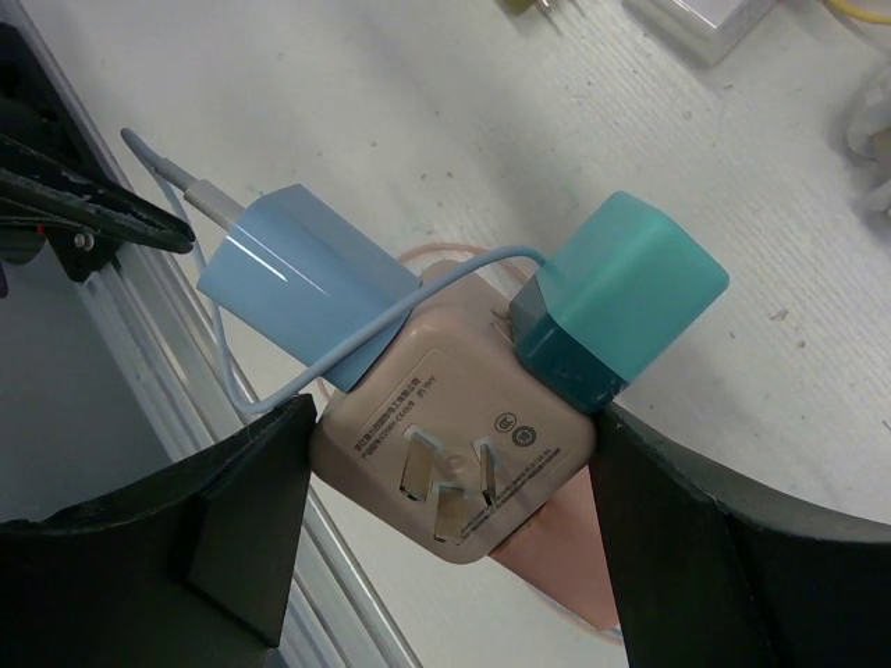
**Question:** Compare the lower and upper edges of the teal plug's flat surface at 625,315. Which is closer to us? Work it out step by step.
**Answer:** Normal (right, down, forward): x=-0.07, y=0.34, z=-0.94
Result: The upper edge.

